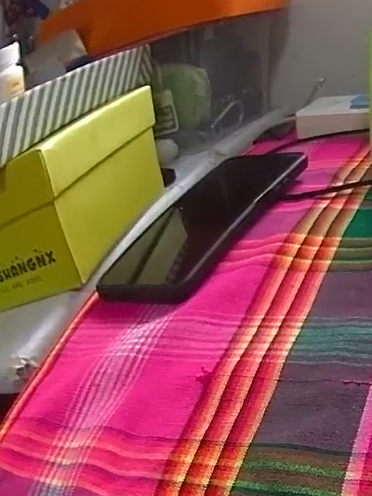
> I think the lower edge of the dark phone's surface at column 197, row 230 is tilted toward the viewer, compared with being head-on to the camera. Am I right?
Yes.
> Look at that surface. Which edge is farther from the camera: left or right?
Left.
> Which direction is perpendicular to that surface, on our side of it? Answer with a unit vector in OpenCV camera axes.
(-0.36, -0.83, -0.43)
